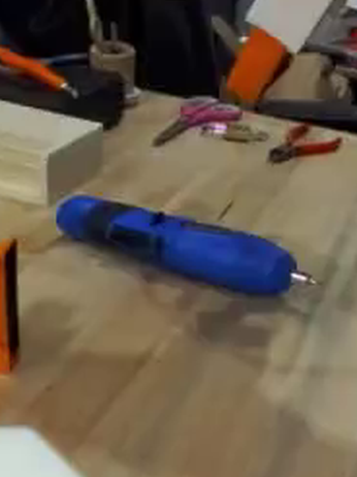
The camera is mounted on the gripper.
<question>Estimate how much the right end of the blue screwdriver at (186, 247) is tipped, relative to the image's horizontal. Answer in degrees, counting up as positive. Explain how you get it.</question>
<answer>Ends: right (314, 284); left (58, 210)
Result: -16</answer>
